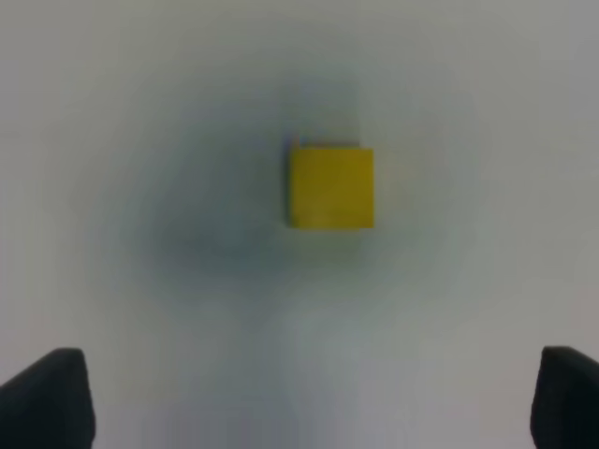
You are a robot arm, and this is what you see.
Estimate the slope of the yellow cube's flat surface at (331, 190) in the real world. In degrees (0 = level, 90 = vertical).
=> 1 degree
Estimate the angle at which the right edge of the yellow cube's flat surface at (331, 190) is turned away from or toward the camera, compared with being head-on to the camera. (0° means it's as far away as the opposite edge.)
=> away by 5 degrees
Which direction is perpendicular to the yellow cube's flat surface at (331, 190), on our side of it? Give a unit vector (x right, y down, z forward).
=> [0.04, 0.01, -1.00]
